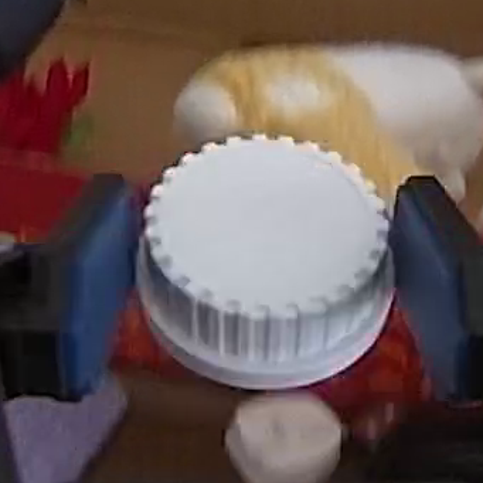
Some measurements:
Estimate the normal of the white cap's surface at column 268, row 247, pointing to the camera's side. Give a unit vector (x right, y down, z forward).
(0.00, -0.64, -0.77)
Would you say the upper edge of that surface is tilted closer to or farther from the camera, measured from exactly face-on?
farther
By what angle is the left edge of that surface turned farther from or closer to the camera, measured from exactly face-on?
closer by 1°
